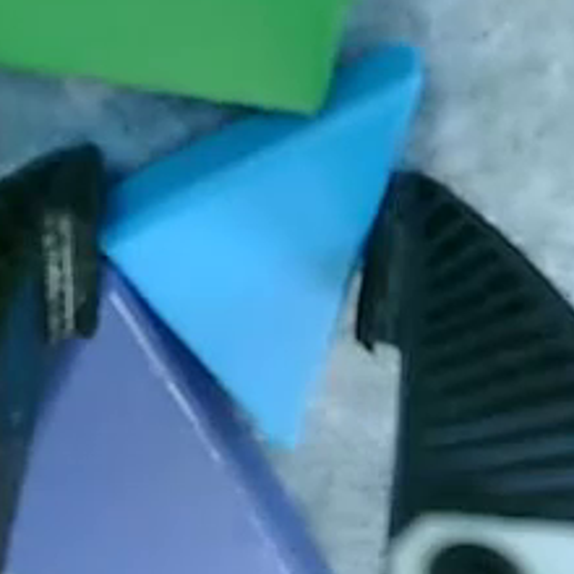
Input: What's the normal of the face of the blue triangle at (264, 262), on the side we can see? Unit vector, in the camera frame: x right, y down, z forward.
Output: [0.05, 0.69, -0.72]
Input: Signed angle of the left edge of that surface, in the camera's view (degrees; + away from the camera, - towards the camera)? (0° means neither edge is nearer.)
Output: -3
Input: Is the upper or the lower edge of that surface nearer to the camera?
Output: upper
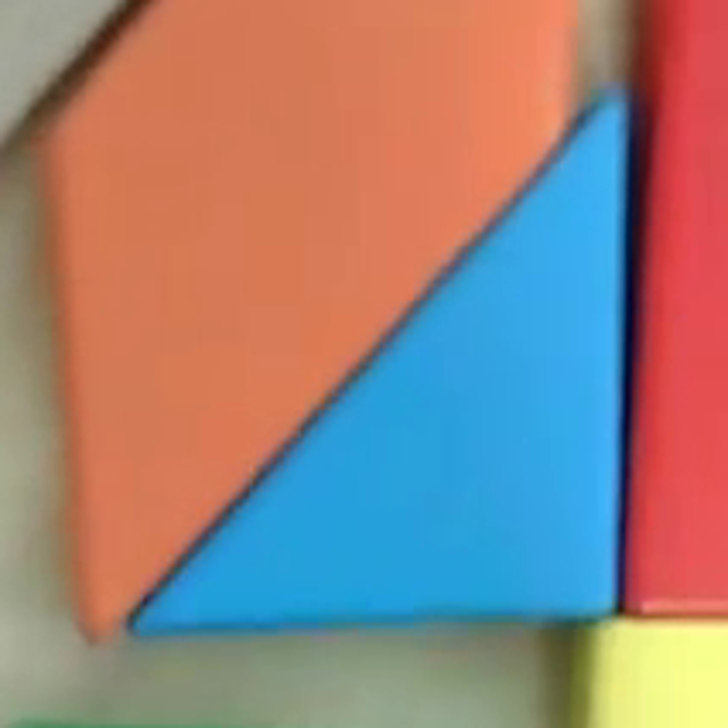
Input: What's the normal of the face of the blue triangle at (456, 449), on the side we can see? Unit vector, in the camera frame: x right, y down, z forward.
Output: [0.07, 0.11, -0.99]
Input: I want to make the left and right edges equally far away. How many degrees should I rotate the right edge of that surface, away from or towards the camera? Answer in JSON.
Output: {"turn": "towards", "degrees": 8}
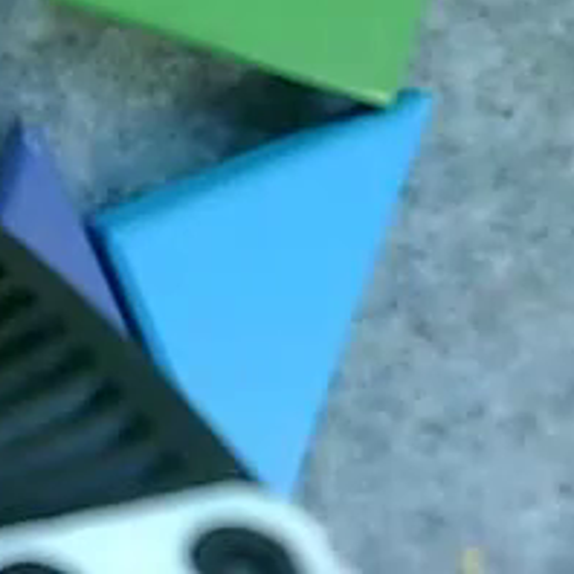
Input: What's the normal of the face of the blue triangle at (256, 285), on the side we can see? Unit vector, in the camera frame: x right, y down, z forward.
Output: [0.35, 0.21, -0.91]
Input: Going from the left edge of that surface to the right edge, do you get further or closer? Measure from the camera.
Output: further
